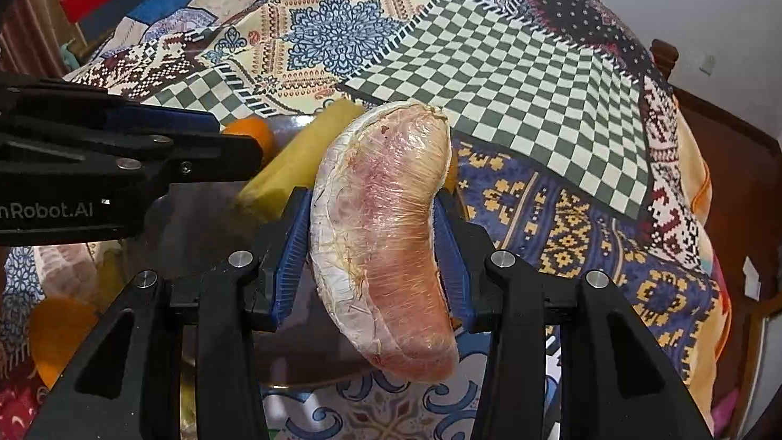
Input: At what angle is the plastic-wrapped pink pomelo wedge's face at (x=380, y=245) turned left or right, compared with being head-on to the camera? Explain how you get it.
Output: Normal (right, down, forward): (0.02, -0.03, -1.00)
Result: 0 degrees
